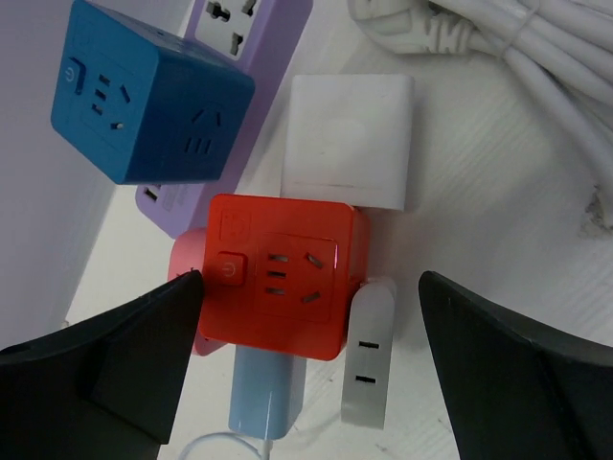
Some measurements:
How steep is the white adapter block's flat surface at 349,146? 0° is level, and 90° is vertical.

13 degrees.

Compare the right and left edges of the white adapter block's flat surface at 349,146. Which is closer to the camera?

Right.

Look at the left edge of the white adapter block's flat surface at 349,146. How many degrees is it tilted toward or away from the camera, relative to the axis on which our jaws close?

Away by 17 degrees.

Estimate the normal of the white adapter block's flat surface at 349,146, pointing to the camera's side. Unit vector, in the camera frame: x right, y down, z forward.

(-0.31, 0.01, -0.95)

